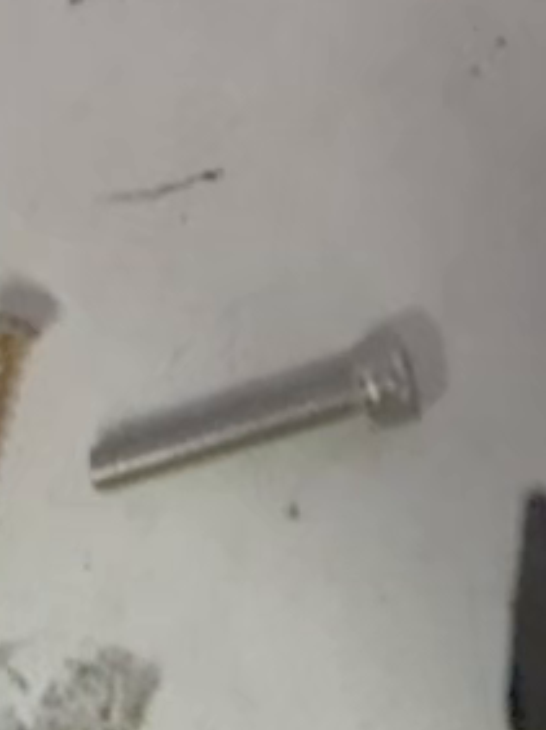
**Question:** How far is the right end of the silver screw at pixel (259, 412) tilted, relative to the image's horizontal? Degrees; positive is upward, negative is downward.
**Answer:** 16

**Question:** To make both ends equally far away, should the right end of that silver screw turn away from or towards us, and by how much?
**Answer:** turn it away from us by 11°

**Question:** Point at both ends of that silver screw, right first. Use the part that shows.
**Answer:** (429, 364) and (88, 460)

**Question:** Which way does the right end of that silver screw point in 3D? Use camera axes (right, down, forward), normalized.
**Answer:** [0.95, -0.25, -0.17]

